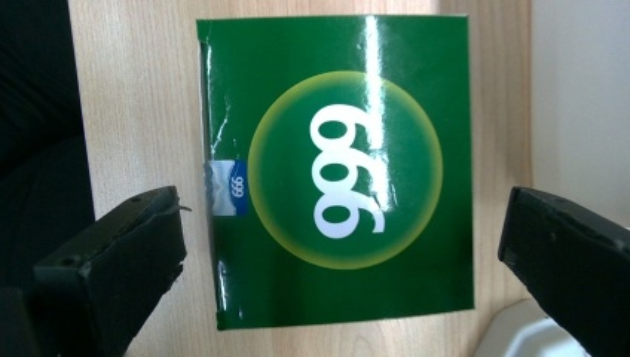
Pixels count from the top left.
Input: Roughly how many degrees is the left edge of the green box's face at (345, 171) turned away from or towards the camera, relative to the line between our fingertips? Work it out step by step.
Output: Normal (right, down, forward): x=0.07, y=0.06, z=-1.00
Line between the fingertips: x=1.00, y=0.01, z=0.01
Result: 3 degrees towards the camera
